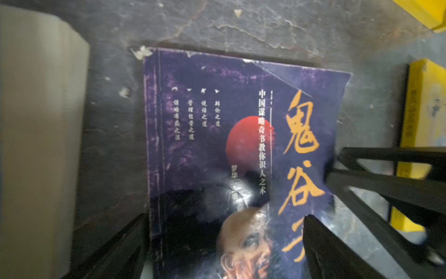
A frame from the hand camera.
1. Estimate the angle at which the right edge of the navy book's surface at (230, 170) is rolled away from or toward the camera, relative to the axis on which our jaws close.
Away from the camera by 18 degrees
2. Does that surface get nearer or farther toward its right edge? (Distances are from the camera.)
Farther
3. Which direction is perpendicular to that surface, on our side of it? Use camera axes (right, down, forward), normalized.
x=0.31, y=0.06, z=-0.95
